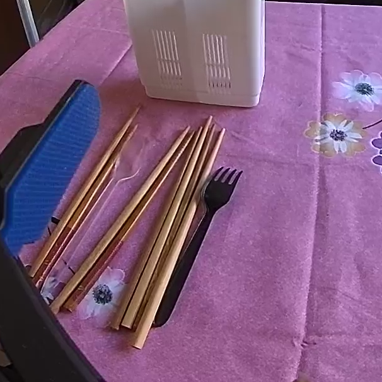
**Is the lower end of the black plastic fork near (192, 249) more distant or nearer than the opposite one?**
Nearer.

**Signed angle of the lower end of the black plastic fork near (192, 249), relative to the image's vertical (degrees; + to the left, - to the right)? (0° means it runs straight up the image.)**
24

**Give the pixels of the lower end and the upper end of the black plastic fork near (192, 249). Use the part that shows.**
(154, 329) and (228, 166)

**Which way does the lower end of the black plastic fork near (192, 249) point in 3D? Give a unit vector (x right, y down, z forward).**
[-0.38, 0.81, -0.45]

